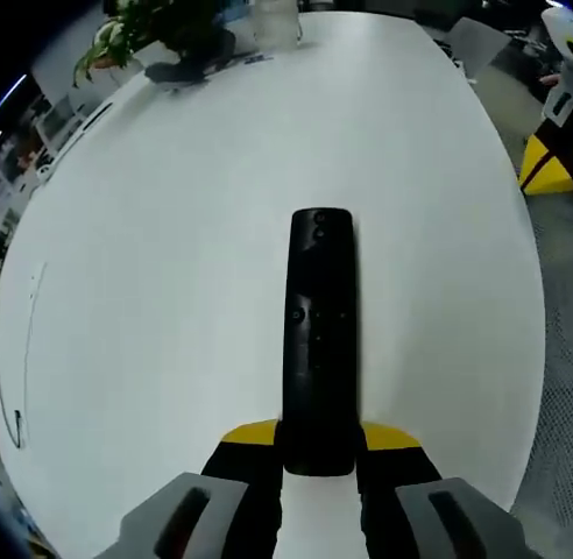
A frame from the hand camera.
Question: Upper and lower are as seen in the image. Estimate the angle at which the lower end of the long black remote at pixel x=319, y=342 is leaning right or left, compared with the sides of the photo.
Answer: Left by 2 degrees

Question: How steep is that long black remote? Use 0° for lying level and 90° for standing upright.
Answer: 0 degrees

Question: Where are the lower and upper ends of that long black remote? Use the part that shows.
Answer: x=316, y=475 and x=323, y=208

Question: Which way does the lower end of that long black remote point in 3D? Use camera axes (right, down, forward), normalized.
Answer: (-0.07, 0.94, -0.33)

